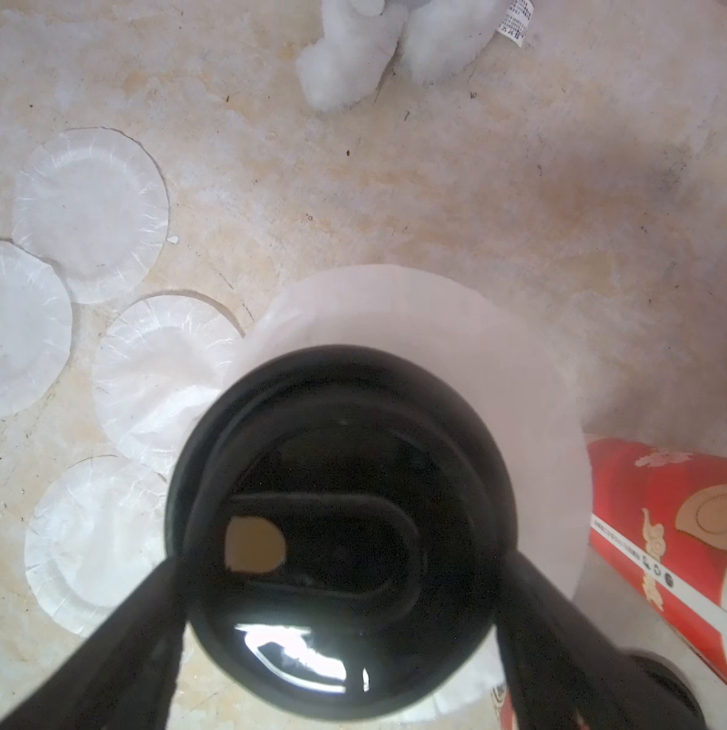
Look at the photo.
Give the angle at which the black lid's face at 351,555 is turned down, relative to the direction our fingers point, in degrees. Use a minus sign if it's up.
-23

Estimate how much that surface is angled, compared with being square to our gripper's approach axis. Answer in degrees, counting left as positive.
3

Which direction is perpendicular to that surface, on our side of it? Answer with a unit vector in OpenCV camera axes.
(0.01, 0.07, -1.00)

